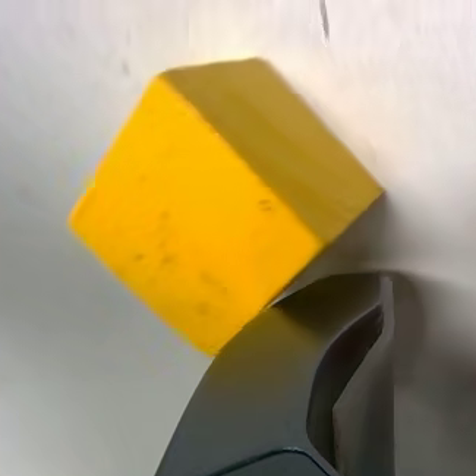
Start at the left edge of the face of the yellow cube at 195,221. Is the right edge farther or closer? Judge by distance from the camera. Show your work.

Normal (right, down, forward): [-0.47, 0.34, -0.81]
Result: Closer.

